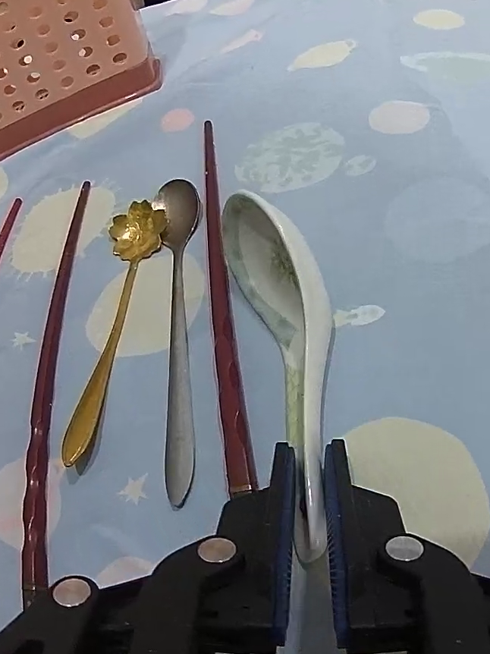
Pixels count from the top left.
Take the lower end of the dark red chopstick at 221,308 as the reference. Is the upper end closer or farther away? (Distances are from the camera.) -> Farther away.
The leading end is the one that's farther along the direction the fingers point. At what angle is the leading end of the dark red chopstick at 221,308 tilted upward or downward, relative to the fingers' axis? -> Up by 42°.
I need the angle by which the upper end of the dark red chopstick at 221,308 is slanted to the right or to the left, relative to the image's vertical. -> Left by 6°.
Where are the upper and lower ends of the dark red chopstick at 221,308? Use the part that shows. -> 207,121 and 244,494
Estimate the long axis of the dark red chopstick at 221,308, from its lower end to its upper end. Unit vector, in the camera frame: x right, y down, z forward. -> x=-0.11, y=-0.80, z=0.59
